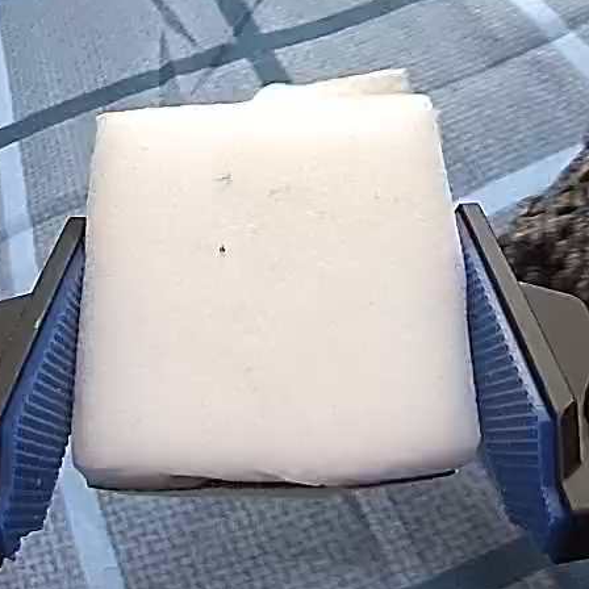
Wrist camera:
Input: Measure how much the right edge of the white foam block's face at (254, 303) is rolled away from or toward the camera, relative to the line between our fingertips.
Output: toward by 2°
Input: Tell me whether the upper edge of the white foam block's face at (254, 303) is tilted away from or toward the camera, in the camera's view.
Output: away
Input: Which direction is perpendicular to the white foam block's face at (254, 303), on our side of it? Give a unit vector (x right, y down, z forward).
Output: x=0.01, y=-0.36, z=-0.93
